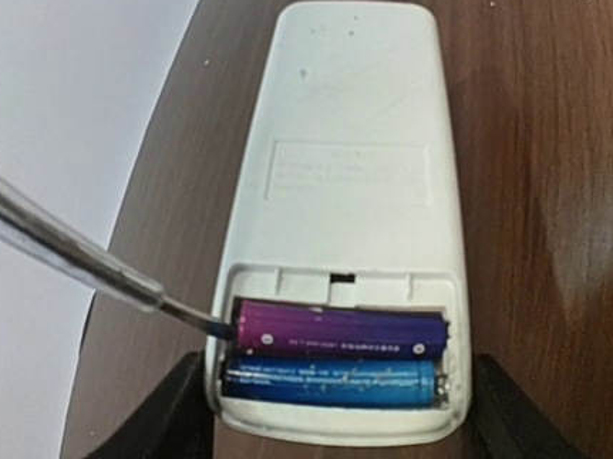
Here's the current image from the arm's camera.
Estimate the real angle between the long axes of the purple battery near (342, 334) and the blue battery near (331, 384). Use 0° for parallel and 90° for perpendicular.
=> 3°
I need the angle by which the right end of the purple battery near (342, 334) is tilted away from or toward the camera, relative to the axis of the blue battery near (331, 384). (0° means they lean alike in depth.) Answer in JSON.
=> {"direction": "toward", "degrees": 1}
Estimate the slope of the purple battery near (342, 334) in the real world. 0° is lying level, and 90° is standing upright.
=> 48°
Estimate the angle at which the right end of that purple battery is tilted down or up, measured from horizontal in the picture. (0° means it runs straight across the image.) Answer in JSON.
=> {"direction": "down", "degrees": 5}
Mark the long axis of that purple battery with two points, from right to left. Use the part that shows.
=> (446, 339) and (237, 322)
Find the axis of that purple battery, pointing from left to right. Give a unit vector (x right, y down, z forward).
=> (0.99, 0.09, -0.10)
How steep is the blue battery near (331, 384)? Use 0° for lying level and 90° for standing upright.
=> 48°
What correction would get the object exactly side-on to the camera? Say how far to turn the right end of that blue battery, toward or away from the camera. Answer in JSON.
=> {"turn": "away", "degrees": 1}
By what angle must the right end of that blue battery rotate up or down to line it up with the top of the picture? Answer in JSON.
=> {"turn": "up", "degrees": 2}
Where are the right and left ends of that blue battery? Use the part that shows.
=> (440, 385) and (223, 376)
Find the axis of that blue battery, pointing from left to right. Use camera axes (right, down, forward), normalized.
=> (1.00, 0.04, -0.08)
